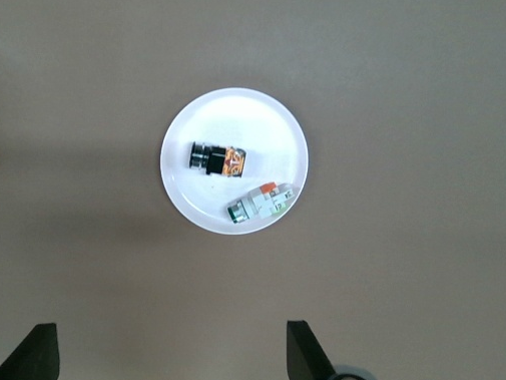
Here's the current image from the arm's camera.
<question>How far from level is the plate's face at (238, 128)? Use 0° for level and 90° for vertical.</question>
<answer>2 deg</answer>
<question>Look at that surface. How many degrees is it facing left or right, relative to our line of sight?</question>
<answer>right by 3 deg</answer>
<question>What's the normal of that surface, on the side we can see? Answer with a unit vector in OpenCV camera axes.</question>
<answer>[0.09, 0.25, -0.96]</answer>
